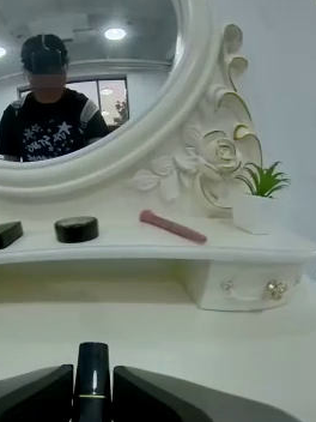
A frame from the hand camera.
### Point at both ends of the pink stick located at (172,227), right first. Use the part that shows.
(206,242) and (140,214)

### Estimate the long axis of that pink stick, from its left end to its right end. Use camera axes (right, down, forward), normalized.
(0.58, 0.18, -0.80)

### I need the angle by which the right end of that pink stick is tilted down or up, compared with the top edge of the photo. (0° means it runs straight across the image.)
down by 23 degrees

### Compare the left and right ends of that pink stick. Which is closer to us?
right

